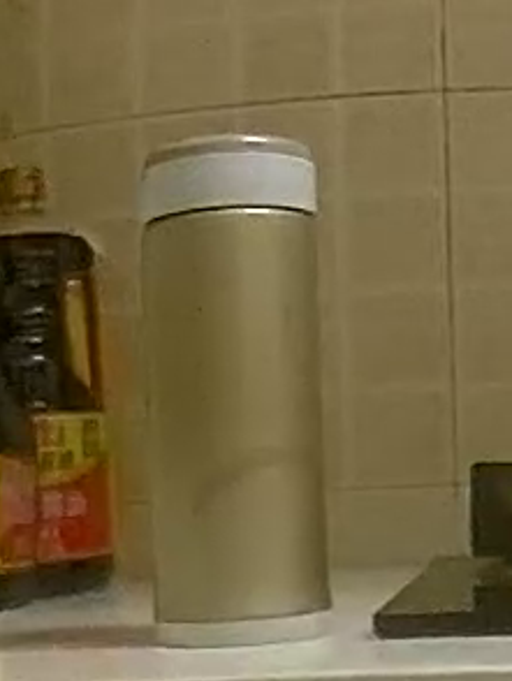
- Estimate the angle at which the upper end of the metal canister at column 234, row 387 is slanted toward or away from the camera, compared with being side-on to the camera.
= 5 deg away.
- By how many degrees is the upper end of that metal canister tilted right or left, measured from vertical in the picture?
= 0 deg.
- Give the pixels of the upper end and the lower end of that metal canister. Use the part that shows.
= column 237, row 136 and column 237, row 639
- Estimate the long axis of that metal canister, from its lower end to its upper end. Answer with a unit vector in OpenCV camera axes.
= (-0.01, -0.99, 0.12)
